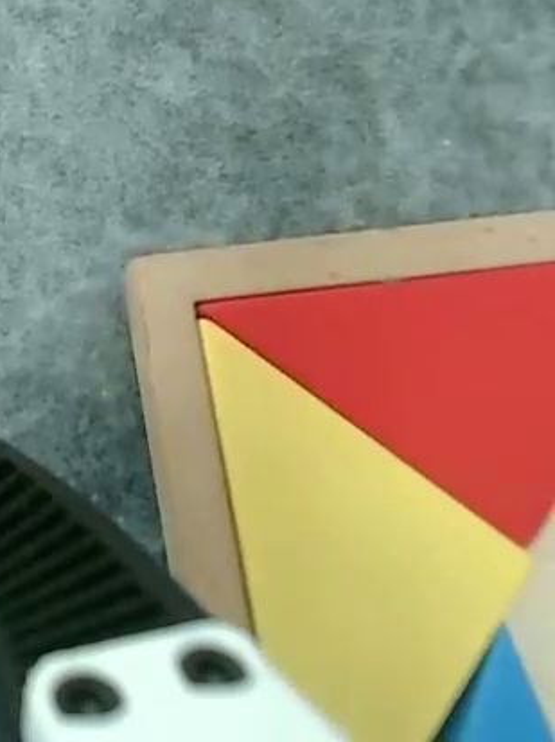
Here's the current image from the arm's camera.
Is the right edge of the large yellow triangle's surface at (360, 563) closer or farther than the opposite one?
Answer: Farther
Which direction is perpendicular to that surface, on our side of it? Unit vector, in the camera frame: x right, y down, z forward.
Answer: (0.42, -0.06, -0.91)
